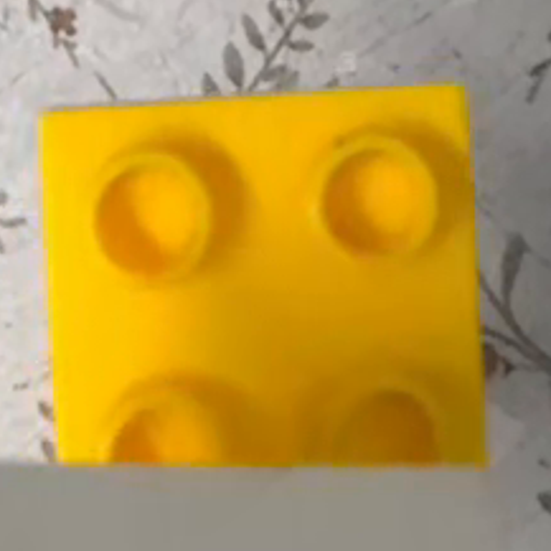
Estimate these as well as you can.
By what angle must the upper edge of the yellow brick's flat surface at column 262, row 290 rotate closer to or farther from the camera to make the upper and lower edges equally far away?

Turn it farther from the camera by 7 degrees

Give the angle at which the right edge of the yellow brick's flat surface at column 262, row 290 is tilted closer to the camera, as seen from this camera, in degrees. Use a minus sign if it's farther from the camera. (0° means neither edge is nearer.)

0

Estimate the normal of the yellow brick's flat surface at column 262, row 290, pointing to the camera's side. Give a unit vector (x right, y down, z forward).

x=0.01, y=0.11, z=-0.99

